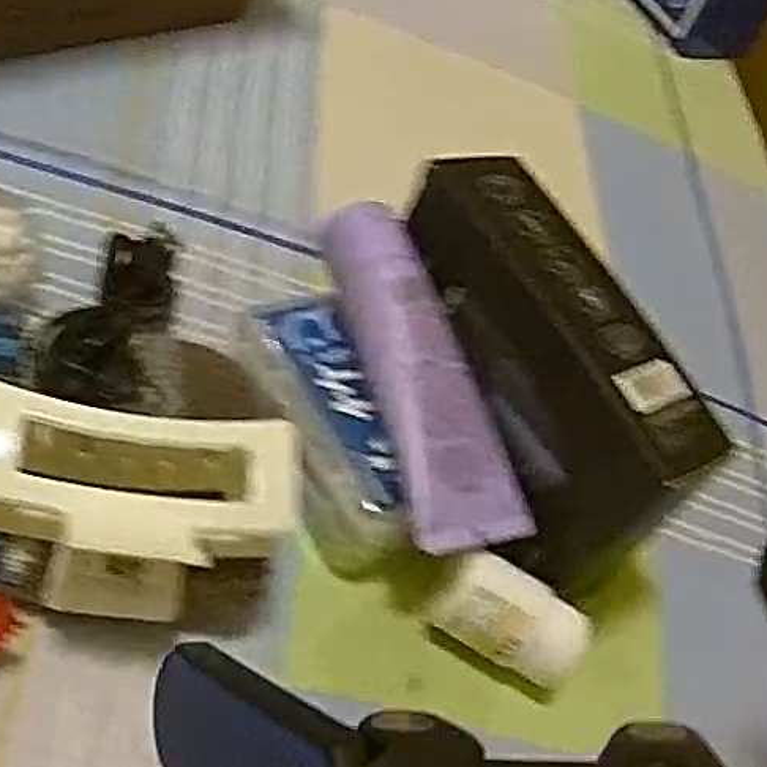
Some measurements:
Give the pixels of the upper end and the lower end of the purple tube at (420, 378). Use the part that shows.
(351, 204) and (478, 556)
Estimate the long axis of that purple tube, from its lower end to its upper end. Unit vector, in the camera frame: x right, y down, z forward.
(-0.34, -0.90, 0.27)
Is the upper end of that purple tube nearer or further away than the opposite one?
Further away.
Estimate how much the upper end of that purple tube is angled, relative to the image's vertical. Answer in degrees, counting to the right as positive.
-20
